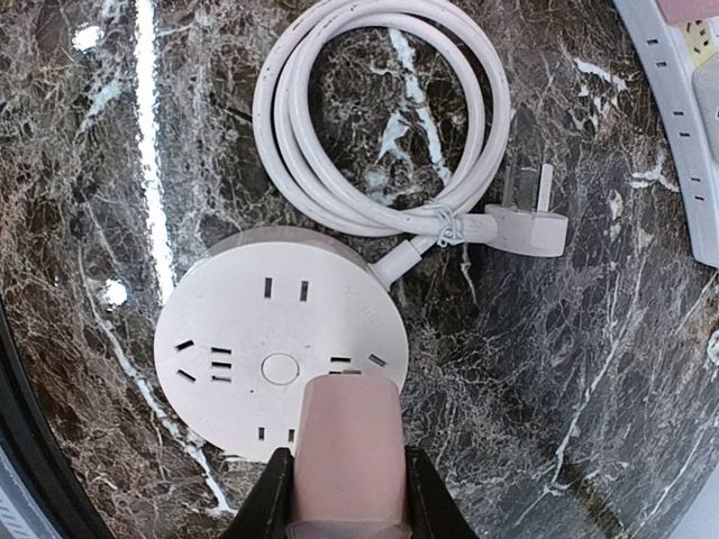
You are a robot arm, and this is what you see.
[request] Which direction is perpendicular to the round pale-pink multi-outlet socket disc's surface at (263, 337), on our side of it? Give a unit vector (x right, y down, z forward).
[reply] x=0.16, y=0.29, z=-0.94
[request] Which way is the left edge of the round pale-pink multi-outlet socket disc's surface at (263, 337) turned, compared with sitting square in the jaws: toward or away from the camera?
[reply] Toward the camera.
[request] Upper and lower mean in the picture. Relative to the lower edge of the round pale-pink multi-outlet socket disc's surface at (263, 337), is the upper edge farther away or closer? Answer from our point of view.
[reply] Closer.
